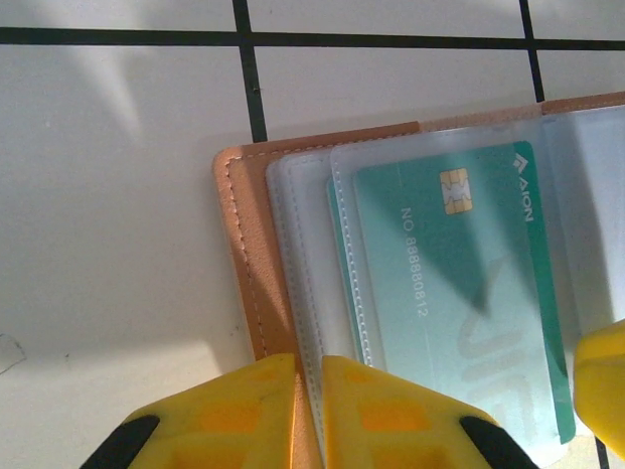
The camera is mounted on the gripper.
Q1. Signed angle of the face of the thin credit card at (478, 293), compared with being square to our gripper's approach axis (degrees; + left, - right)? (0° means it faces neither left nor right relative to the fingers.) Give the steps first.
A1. Normal (right, down, forward): x=0.30, y=-0.03, z=-0.95
Fingers: x=-0.02, y=-0.46, z=0.89
Result: -19

